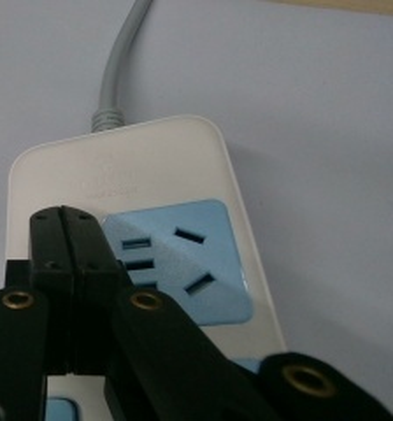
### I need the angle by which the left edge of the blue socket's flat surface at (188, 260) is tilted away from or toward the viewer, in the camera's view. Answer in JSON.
{"direction": "toward", "degrees": 5}

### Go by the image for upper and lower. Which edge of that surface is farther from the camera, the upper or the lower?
upper

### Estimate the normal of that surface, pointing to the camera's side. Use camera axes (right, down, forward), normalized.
[0.08, -0.48, -0.87]

